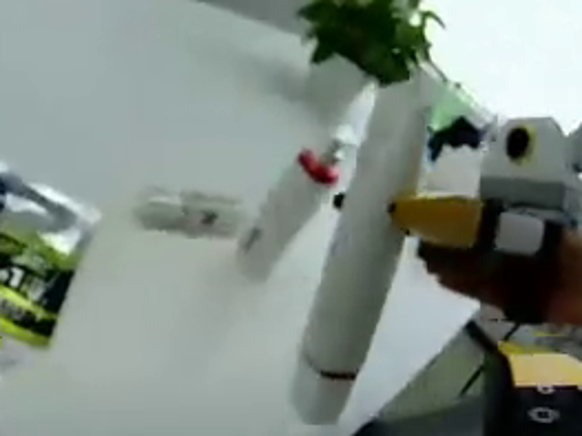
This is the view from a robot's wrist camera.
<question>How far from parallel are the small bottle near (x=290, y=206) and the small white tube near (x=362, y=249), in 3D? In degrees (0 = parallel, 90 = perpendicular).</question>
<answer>26 deg</answer>
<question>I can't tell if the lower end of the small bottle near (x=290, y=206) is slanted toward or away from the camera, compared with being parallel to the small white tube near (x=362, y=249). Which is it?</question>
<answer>away from the camera</answer>
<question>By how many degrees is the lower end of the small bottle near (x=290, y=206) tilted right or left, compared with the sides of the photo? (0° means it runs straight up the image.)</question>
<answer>35 deg left</answer>
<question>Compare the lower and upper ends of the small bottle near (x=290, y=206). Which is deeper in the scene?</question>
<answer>the lower end</answer>
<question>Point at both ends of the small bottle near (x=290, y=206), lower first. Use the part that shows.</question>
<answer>(x=243, y=271) and (x=335, y=140)</answer>
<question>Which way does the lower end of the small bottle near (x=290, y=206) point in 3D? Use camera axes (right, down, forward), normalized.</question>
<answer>x=-0.53, y=0.73, z=0.43</answer>
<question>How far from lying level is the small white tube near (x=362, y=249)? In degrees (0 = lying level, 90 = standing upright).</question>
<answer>62 deg</answer>
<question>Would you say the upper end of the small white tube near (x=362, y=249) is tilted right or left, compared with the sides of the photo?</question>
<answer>right</answer>
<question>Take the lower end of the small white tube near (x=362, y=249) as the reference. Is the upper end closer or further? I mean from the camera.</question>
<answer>closer</answer>
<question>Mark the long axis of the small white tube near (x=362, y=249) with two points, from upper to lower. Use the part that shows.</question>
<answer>(x=406, y=73) and (x=303, y=420)</answer>
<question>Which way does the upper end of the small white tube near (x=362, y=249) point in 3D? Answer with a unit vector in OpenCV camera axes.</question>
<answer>x=0.25, y=-0.96, z=-0.16</answer>
